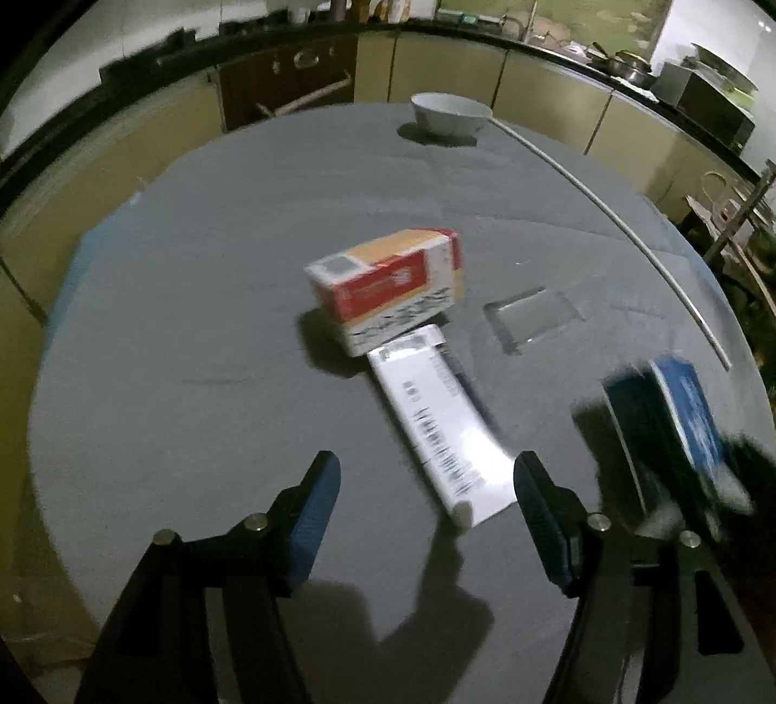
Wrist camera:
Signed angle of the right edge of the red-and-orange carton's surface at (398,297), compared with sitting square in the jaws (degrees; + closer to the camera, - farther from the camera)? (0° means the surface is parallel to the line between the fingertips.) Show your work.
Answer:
Normal (right, down, forward): (0.51, 0.45, -0.73)
Line between the fingertips: (1.00, 0.00, -0.09)
Result: -36
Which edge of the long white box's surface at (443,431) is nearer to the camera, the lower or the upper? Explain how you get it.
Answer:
Normal (right, down, forward): (0.00, -0.51, -0.86)
Result: The lower edge
